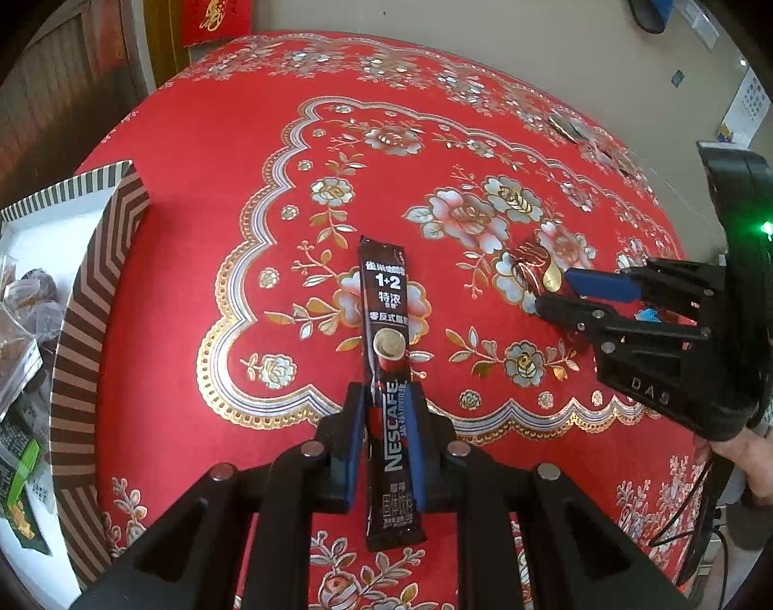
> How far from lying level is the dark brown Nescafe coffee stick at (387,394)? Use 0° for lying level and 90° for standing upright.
1°
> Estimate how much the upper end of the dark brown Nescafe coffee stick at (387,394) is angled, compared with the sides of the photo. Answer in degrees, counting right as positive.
-2
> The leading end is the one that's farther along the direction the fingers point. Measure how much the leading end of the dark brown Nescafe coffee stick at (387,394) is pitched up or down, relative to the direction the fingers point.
54° up
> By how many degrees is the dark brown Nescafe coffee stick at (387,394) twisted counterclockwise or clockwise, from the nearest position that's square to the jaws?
2° counterclockwise
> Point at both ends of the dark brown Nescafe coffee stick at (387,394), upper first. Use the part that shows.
(381,236) and (392,550)
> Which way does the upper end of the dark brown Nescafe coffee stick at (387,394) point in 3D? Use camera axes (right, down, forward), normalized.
(-0.04, -0.92, 0.38)
